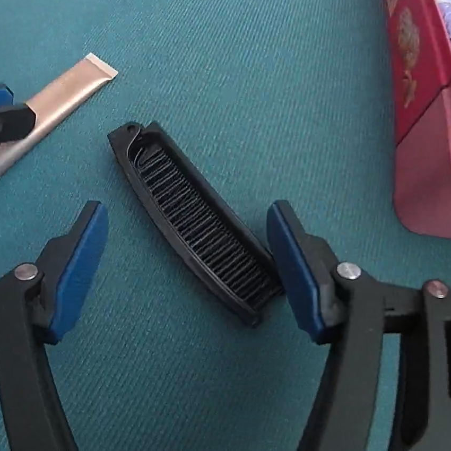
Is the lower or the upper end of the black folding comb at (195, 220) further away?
the upper end
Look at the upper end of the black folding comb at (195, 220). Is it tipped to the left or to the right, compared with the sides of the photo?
to the left
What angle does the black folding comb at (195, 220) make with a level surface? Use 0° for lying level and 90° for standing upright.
6°
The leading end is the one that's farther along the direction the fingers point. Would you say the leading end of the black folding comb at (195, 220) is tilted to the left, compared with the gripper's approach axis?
yes
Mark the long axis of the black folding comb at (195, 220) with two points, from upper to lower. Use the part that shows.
(123, 123) and (271, 312)
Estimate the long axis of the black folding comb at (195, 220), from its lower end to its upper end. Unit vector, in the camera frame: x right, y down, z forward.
[-0.62, -0.78, 0.08]
